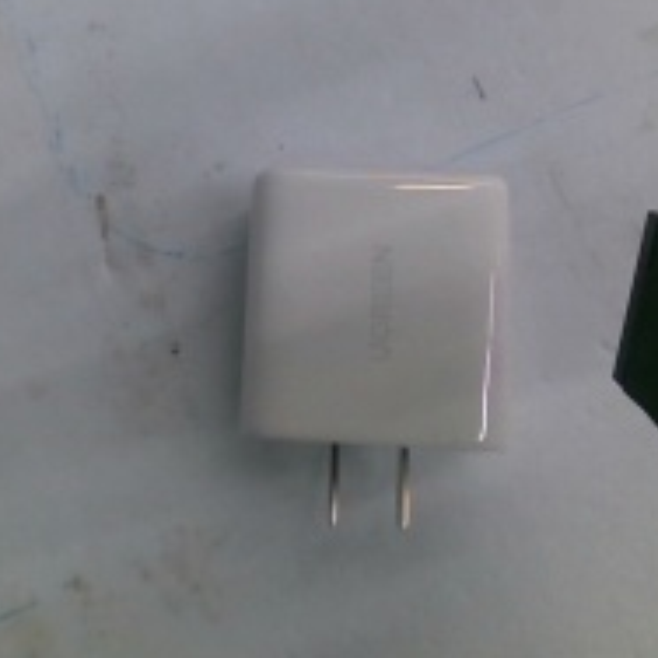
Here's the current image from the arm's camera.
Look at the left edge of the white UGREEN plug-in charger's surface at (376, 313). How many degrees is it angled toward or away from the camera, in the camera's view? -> toward by 7 degrees
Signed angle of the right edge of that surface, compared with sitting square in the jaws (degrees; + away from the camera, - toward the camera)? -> -5
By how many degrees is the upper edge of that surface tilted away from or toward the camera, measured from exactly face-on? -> away by 2 degrees
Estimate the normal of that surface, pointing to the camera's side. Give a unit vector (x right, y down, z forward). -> (0.07, -0.01, -1.00)
